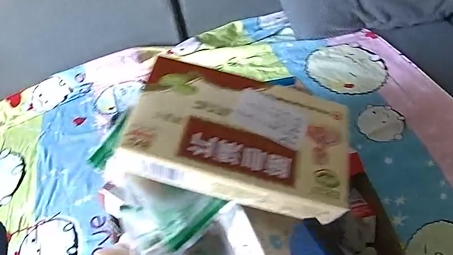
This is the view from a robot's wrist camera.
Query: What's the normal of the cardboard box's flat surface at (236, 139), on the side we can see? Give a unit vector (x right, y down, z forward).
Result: [0.18, -0.53, -0.83]
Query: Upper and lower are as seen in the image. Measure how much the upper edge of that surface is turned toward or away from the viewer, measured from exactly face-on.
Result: 31° away
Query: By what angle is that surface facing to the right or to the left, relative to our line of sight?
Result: 14° right
